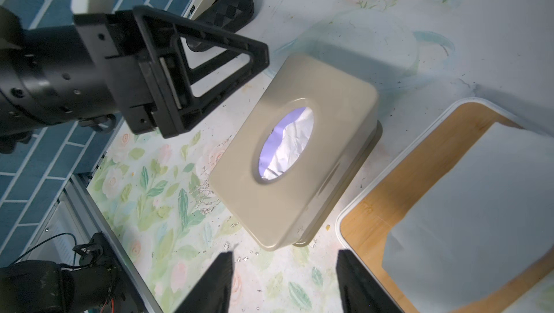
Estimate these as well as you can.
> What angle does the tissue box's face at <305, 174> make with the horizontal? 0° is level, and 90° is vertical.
2 degrees
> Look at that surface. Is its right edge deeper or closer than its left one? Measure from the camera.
closer
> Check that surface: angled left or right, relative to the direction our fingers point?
left
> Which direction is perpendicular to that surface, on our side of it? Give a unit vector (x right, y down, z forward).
(-0.37, -0.19, -0.91)
